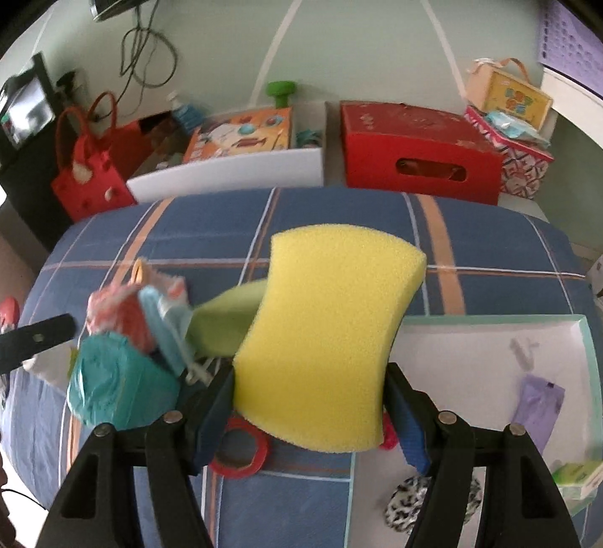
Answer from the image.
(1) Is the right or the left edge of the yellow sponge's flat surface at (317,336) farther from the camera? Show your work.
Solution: Normal (right, down, forward): x=-0.29, y=-0.39, z=-0.87
Result: left
